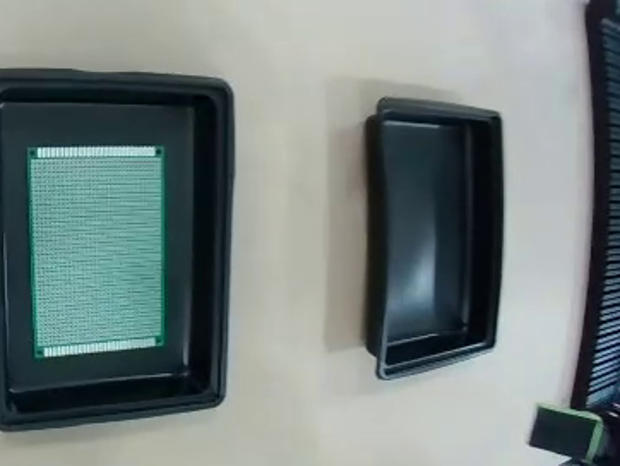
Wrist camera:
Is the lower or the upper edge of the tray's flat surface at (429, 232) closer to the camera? upper
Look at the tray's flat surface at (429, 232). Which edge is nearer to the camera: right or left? left
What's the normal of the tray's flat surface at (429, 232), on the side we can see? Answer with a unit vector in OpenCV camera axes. (0.57, 0.10, -0.81)
